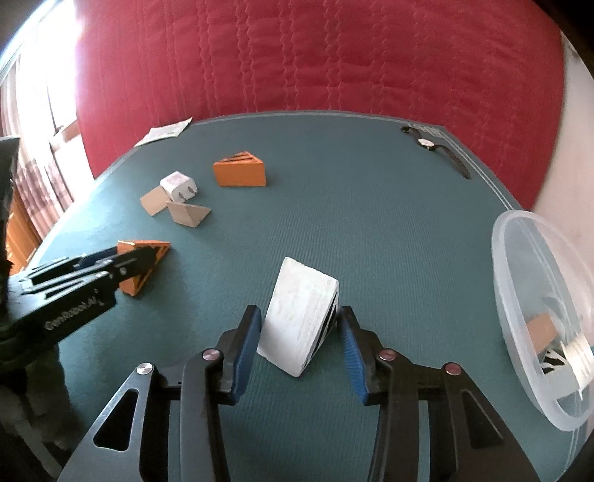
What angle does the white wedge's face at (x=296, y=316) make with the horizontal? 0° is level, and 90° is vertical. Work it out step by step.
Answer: Normal (right, down, forward): x=-0.43, y=-0.08, z=-0.90
Up: x=-0.05, y=-0.70, z=-0.72
Result: 44°
